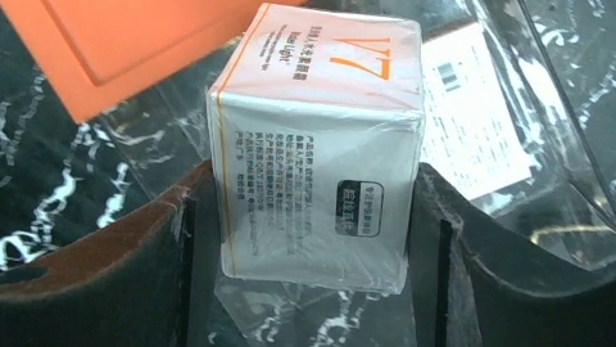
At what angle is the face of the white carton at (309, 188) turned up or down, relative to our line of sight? 37 deg down
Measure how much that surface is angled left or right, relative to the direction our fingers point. 4 deg left
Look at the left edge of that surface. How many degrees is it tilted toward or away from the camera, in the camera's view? 8 deg away
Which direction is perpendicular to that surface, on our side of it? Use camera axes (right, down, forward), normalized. [-0.11, 0.57, -0.81]
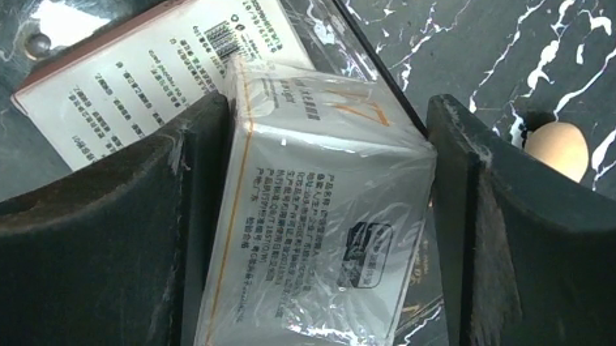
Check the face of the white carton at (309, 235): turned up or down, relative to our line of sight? Down
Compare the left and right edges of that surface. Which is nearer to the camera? Left
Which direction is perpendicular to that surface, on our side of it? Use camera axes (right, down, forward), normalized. [0.13, 0.42, -0.90]
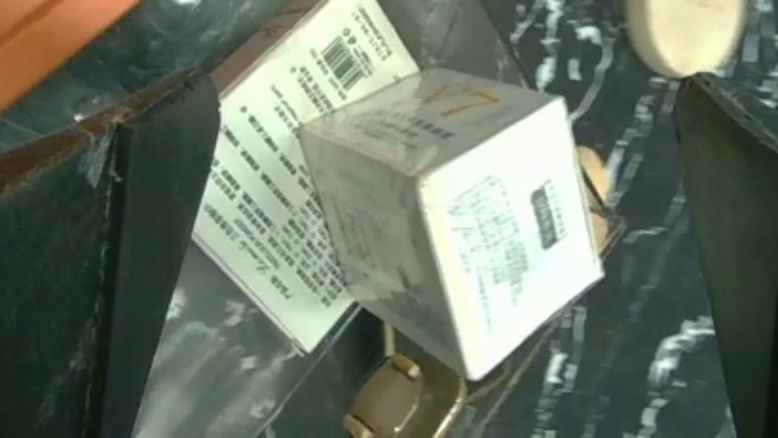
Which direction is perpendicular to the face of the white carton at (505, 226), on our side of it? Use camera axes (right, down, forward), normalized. [0.55, 0.21, -0.81]
